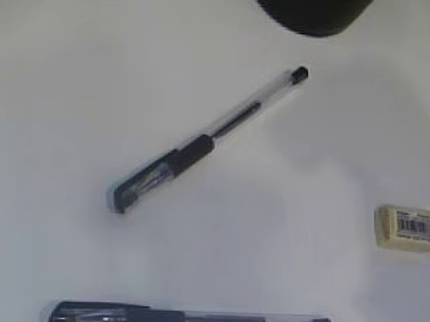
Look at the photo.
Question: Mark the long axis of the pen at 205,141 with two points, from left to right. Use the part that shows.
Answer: 113,206 and 306,69

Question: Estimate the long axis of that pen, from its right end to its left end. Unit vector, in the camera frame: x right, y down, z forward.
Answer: [-0.62, 0.45, -0.64]

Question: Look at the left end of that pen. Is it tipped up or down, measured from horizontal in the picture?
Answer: Down

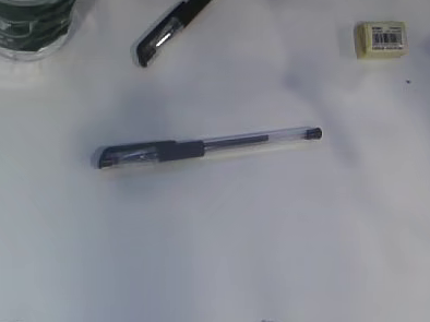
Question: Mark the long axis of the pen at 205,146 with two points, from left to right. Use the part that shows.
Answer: 97,160 and 321,132

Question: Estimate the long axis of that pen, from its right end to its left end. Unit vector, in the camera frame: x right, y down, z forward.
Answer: [-0.89, 0.11, -0.43]

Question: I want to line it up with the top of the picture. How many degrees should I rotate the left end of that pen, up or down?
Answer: Turn it 7° up

